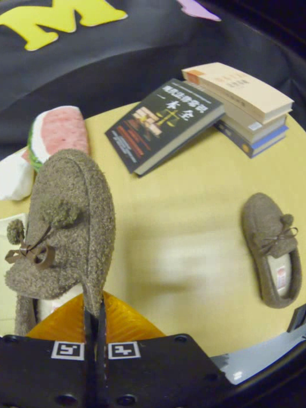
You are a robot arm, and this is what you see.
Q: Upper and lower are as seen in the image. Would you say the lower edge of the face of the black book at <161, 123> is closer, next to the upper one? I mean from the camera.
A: Yes
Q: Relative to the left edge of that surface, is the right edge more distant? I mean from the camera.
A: No
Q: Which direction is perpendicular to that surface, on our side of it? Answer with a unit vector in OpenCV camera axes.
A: (-0.45, -0.14, -0.88)
